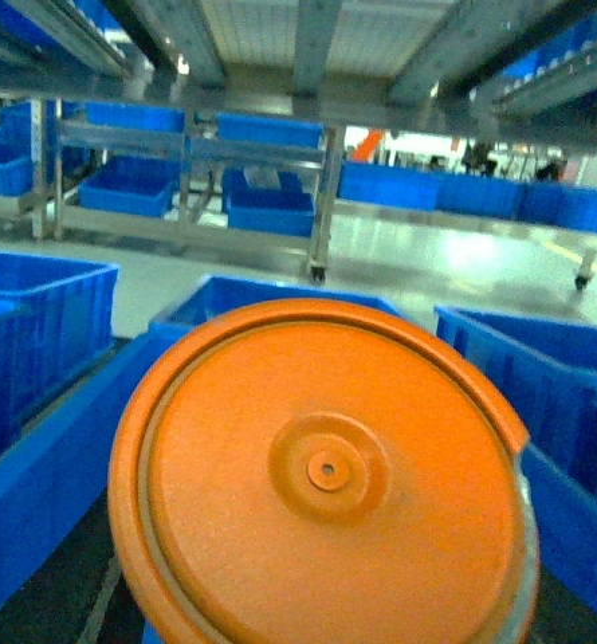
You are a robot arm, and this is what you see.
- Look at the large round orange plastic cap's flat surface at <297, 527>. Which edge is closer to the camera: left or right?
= the left edge
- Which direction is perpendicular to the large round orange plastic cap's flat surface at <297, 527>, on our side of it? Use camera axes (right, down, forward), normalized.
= [0.17, -0.29, -0.94]
